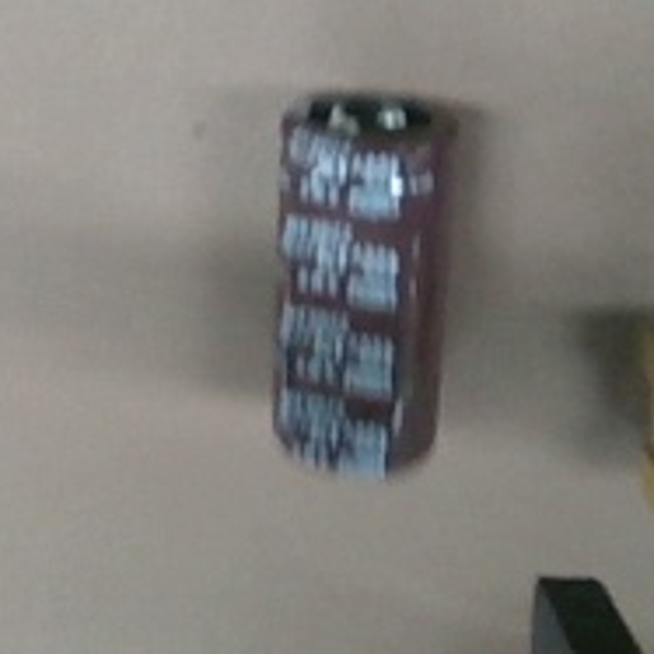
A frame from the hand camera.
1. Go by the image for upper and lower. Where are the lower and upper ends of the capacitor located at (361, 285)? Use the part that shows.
(352, 477) and (369, 98)
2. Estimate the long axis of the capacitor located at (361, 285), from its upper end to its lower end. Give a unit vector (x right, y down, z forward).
[-0.04, 0.90, 0.44]
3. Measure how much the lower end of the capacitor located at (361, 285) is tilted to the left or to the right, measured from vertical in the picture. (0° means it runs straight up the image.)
2° to the left
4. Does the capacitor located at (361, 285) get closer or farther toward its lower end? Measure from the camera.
farther
